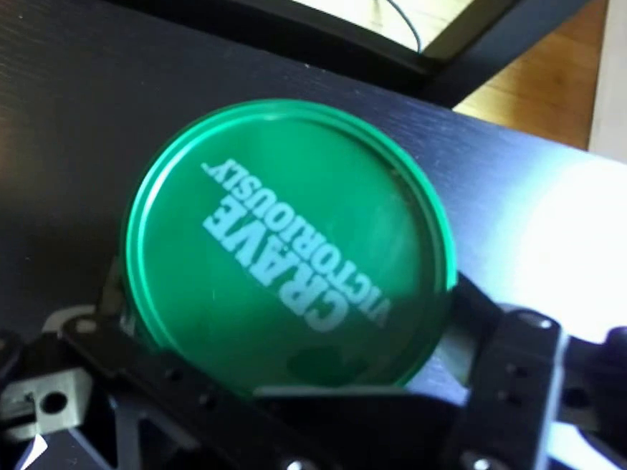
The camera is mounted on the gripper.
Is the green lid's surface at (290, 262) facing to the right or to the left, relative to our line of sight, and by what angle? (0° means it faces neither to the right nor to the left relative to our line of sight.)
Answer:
to the right by 13 deg
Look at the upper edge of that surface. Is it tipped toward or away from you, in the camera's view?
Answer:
away from me
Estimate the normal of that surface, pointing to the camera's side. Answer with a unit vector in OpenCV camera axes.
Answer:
[0.26, -0.24, -0.94]
